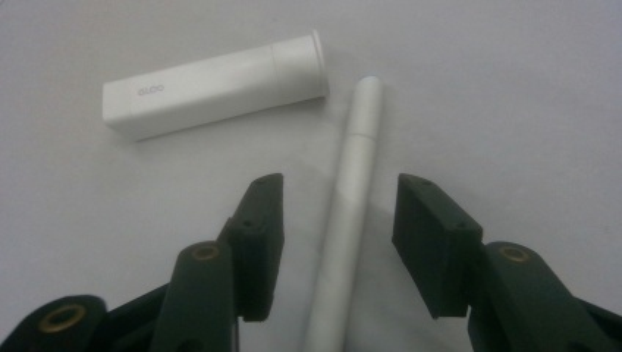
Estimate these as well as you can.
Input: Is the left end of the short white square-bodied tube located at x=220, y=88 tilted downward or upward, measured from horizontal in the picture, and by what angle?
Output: 15° down.
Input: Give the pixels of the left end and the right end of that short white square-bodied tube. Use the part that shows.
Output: x=103, y=119 and x=324, y=61
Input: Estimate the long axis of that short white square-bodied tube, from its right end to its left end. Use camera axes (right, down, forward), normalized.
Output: [-0.97, 0.23, 0.06]
